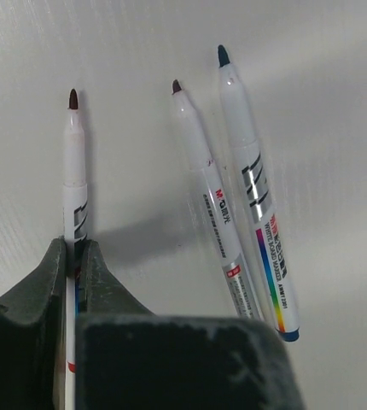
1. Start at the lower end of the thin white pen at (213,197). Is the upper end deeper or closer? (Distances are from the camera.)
Closer.
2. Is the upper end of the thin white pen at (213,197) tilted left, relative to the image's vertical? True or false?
True.
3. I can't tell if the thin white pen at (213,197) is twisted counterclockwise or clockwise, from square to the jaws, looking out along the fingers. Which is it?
Counterclockwise.
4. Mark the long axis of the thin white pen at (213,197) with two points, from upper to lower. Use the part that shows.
(176,79) and (251,320)
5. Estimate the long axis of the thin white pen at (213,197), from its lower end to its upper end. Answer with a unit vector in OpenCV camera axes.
(-0.30, -0.88, -0.37)
